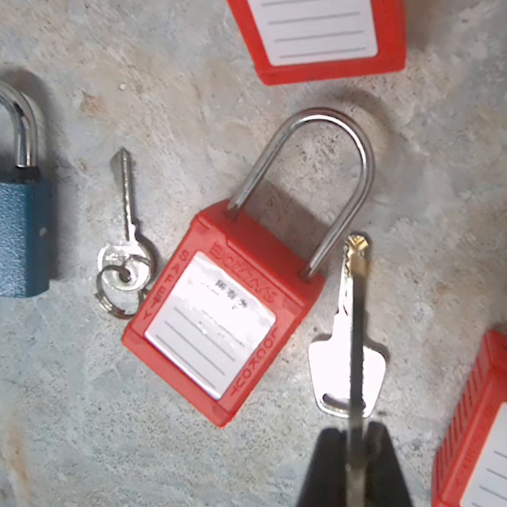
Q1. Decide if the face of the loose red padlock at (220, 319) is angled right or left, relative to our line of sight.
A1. Left

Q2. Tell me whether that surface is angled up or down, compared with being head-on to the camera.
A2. Down

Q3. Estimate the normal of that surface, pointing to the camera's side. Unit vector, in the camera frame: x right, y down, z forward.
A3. [-0.36, 0.28, -0.89]

